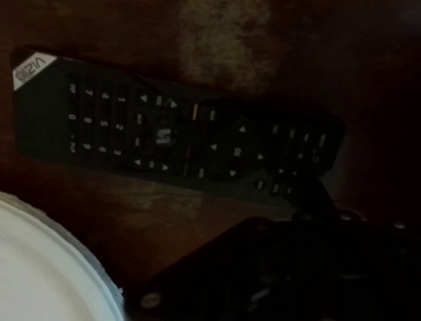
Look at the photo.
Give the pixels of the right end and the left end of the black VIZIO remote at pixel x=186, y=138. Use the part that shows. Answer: x=334, y=172 and x=3, y=96
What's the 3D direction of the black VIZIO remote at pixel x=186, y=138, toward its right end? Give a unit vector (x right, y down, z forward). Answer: (0.98, 0.22, 0.00)
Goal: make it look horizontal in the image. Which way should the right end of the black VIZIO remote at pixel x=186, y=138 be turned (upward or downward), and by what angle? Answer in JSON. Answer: {"turn": "up", "degrees": 13}
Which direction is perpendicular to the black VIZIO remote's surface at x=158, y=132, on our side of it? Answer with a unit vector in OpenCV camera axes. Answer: (-0.10, 0.46, -0.88)
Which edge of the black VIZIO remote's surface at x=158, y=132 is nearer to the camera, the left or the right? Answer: right
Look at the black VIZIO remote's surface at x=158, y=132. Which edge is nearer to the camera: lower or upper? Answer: upper
